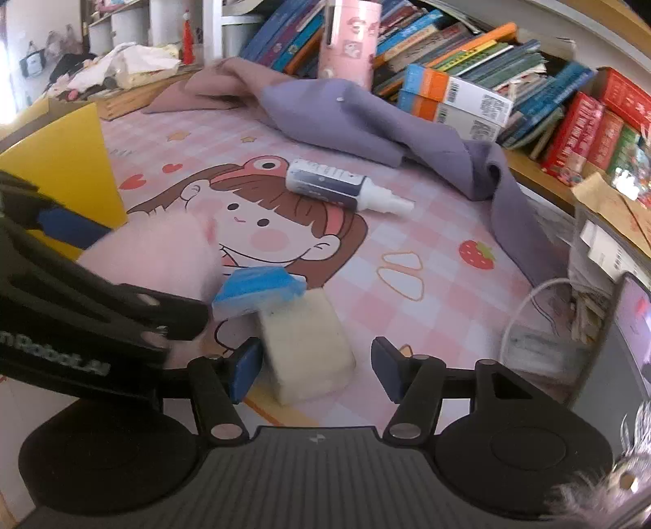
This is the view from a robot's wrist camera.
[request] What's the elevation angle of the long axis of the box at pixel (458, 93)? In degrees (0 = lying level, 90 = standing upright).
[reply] 2 degrees
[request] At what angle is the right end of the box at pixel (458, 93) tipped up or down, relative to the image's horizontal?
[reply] down by 22 degrees
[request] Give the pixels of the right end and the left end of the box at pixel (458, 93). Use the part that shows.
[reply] (509, 116) and (405, 74)
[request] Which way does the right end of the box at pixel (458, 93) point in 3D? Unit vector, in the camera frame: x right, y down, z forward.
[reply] (0.89, 0.41, -0.21)
